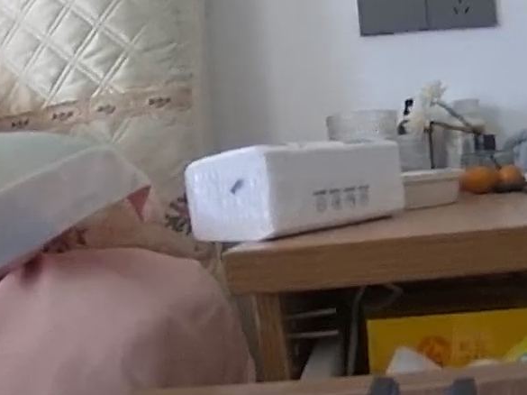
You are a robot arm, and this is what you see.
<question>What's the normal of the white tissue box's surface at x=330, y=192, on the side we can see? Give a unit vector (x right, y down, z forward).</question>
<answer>x=0.65, y=-0.07, z=-0.76</answer>
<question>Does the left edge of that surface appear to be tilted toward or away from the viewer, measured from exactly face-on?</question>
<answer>Toward.</answer>
